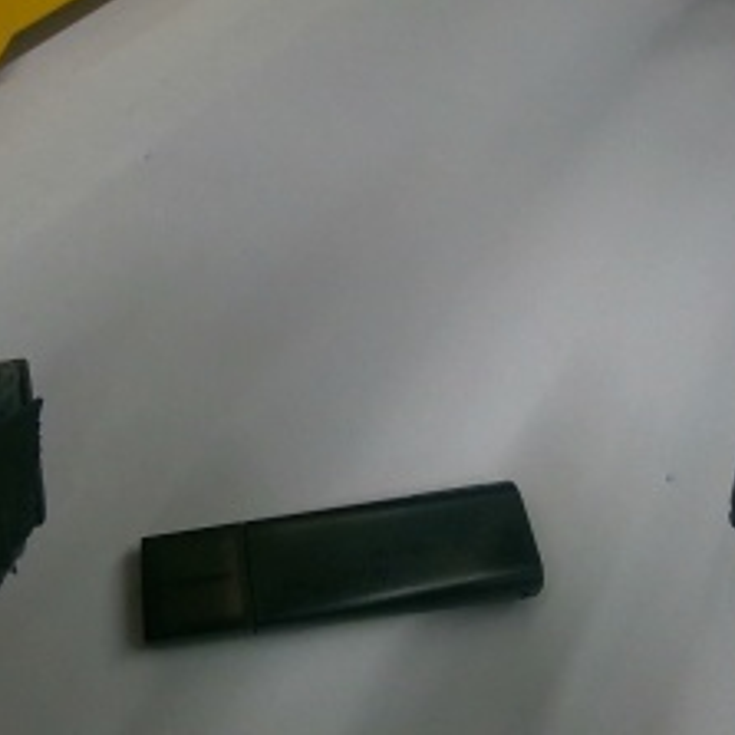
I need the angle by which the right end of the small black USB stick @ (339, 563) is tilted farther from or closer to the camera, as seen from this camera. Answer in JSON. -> {"direction": "farther", "degrees": 6}
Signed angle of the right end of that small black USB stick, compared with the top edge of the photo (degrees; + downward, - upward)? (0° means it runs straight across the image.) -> -8
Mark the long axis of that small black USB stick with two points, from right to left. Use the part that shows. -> (535, 535) and (140, 591)
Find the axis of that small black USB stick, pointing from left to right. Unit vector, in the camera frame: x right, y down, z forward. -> x=0.98, y=-0.11, z=0.18
